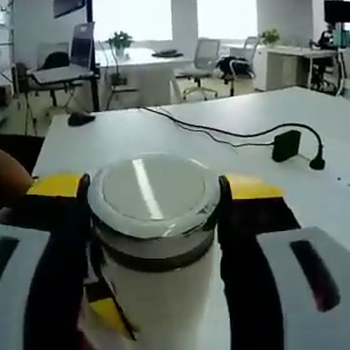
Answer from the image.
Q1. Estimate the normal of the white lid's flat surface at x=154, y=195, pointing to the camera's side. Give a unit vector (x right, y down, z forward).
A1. (0.05, -0.69, -0.72)

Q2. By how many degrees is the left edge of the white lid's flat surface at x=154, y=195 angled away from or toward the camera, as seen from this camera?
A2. 0°

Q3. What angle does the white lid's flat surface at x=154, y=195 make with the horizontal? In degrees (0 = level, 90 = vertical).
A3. 12°

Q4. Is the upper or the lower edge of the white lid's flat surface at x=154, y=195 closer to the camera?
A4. lower

